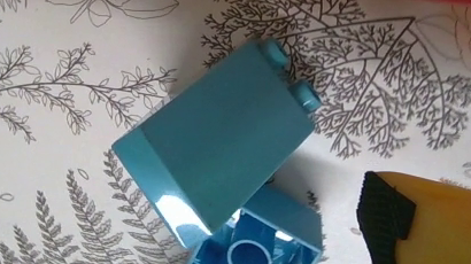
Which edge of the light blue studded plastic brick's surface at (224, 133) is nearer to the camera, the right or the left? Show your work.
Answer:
Normal (right, down, forward): x=0.51, y=-0.15, z=-0.85
Result: The left edge
